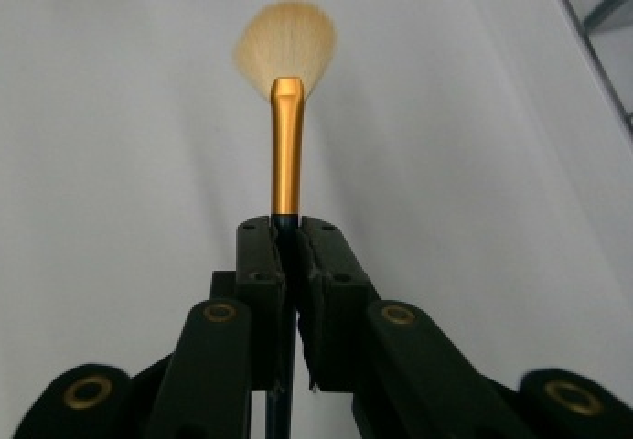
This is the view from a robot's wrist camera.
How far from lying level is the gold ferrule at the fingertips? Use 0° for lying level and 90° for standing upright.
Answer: 23°
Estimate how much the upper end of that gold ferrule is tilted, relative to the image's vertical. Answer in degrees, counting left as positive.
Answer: -1
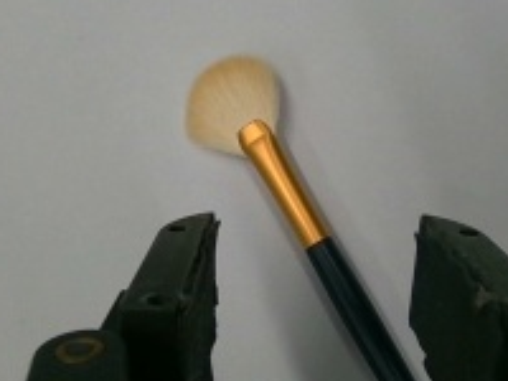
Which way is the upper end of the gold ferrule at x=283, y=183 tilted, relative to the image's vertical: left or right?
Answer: left
